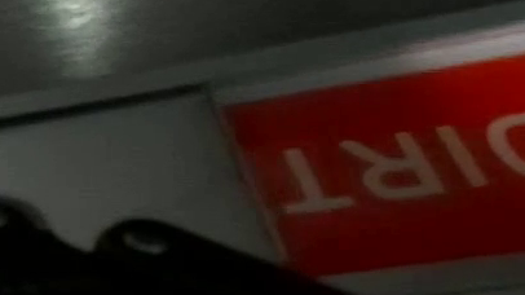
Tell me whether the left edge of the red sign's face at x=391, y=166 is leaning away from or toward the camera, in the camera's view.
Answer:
toward
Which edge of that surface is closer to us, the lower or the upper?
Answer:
lower
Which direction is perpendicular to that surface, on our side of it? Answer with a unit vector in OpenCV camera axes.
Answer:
[0.11, -0.59, -0.80]
